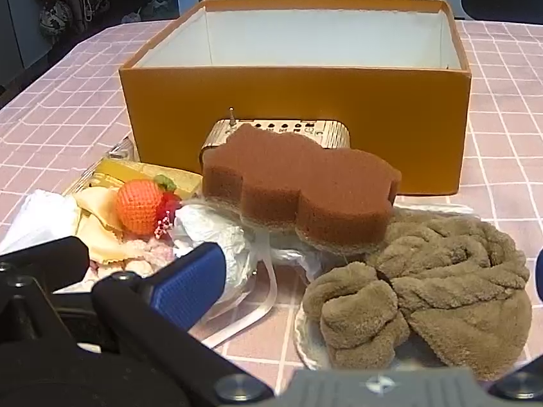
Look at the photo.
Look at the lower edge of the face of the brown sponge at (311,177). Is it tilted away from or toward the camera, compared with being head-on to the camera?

toward

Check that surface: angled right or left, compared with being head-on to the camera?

right

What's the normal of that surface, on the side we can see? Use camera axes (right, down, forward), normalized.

x=0.08, y=-0.79, z=-0.61

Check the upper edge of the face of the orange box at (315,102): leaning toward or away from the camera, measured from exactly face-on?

toward

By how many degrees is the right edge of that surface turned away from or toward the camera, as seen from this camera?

10 degrees toward

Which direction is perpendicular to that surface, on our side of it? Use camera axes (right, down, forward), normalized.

x=-0.21, y=0.64, z=-0.73

